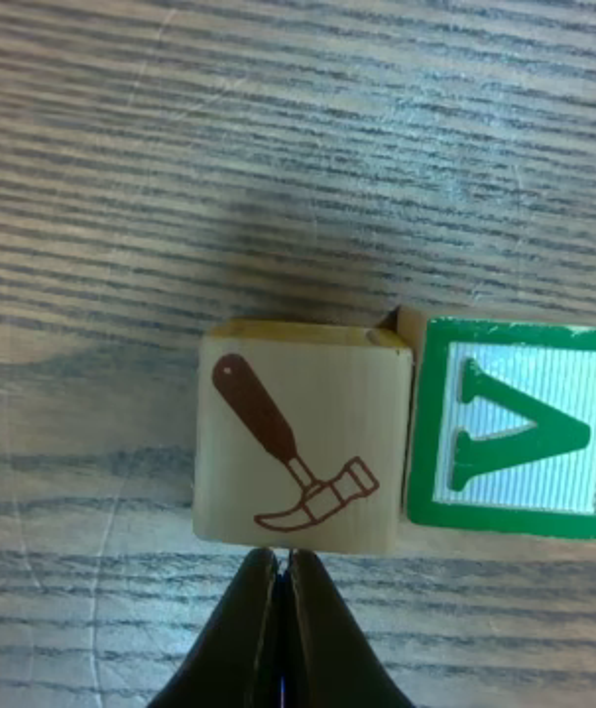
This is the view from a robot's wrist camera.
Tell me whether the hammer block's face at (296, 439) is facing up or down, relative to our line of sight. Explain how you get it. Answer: Normal (right, down, forward): (-0.04, 0.12, -0.99)
Result: down
